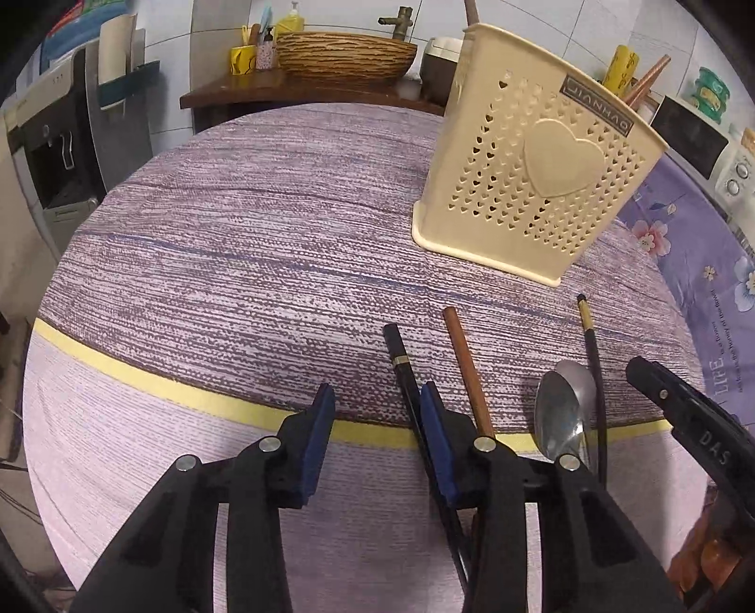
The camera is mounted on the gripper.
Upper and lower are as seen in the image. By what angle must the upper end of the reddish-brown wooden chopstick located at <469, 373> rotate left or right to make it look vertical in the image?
turn it right by 17°
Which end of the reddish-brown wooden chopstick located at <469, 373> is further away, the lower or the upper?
upper
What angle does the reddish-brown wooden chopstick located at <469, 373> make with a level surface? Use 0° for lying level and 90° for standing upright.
2°
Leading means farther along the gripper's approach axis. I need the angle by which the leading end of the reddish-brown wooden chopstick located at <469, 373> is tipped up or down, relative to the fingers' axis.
up by 44°
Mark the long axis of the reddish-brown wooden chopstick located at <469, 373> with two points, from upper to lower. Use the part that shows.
<447, 306> and <488, 440>
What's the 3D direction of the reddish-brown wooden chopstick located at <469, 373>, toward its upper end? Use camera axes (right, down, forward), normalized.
[-0.17, -0.83, 0.53]
